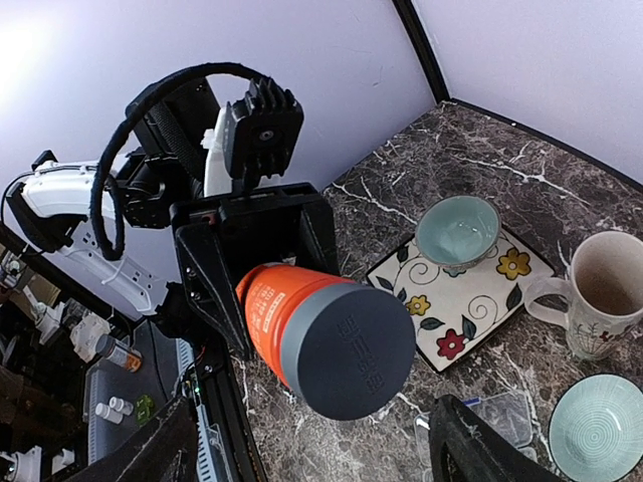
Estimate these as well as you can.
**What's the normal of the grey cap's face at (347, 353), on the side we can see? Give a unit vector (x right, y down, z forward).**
[0.44, 0.00, -0.90]

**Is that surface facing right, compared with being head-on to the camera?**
yes

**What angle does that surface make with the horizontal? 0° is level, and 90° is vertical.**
68°

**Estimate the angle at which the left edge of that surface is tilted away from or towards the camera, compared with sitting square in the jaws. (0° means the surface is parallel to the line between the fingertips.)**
towards the camera by 25°

